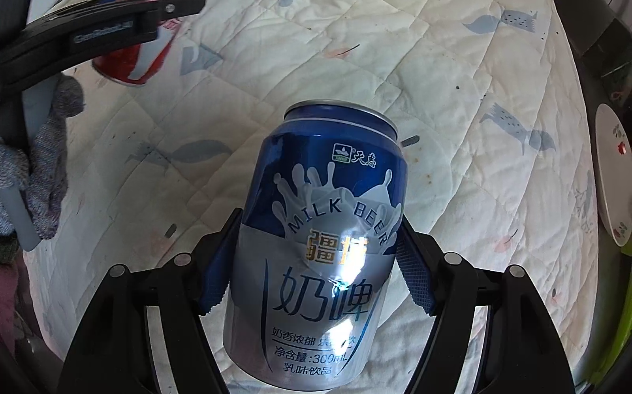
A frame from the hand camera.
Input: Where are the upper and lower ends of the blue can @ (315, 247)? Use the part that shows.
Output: (347, 102) and (279, 387)
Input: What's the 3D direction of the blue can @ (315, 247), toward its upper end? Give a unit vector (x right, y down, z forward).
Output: x=0.22, y=-0.98, z=0.00
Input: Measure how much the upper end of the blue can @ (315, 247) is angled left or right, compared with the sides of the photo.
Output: Right by 14 degrees
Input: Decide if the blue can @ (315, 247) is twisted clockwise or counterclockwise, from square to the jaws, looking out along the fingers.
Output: Clockwise
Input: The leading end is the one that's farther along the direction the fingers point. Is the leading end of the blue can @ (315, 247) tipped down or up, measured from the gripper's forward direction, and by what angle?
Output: Up by 64 degrees
